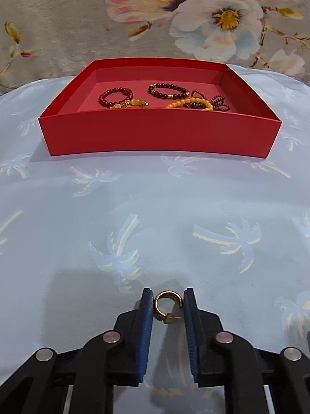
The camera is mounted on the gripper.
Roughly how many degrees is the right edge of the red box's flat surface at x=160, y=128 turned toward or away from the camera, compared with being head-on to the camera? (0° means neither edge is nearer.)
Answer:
Away by 1 degree
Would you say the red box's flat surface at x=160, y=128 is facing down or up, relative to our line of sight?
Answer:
Down
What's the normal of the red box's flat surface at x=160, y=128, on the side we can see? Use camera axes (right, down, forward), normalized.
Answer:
x=0.01, y=0.76, z=-0.65
